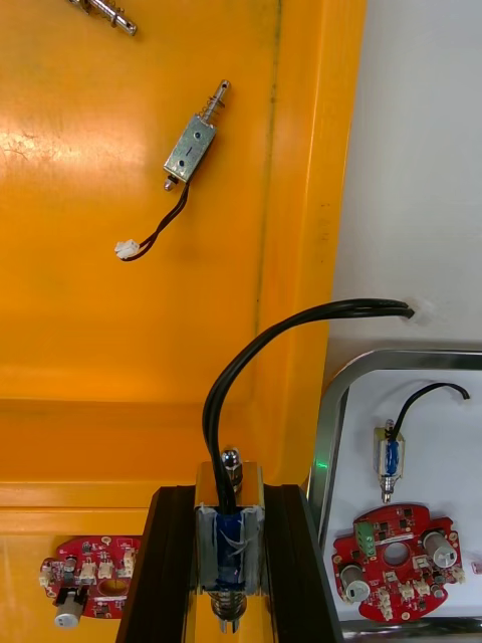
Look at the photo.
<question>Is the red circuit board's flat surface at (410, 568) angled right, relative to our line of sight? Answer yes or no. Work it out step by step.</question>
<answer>Normal (right, down, forward): (0.07, 0.11, -0.99)
Result: yes</answer>
